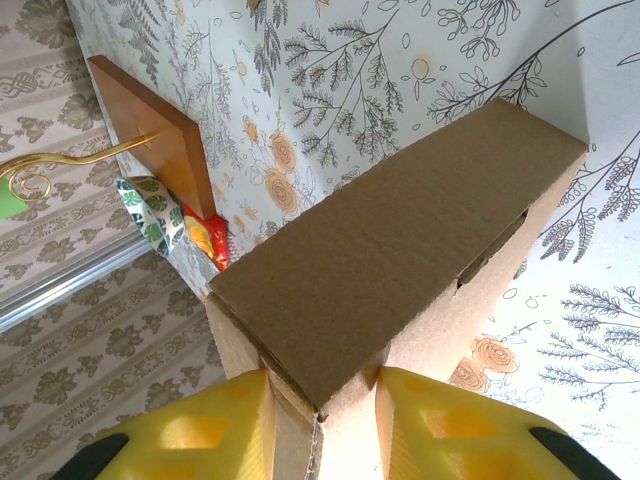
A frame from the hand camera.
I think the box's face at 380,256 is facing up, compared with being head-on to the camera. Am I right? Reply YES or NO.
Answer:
YES
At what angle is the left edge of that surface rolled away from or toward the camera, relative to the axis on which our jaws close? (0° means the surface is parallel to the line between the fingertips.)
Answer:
4° toward.
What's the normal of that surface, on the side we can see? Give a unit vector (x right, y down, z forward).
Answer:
(0.05, -0.64, -0.77)
